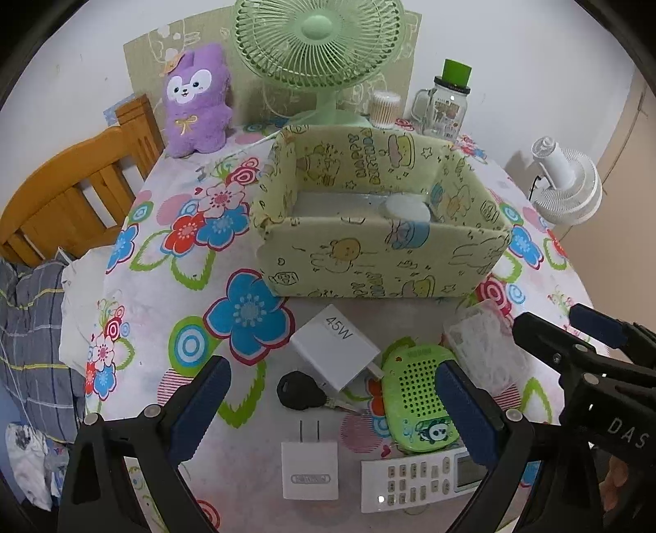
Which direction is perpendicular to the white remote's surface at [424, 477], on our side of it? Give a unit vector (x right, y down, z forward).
(0.02, -0.59, -0.81)

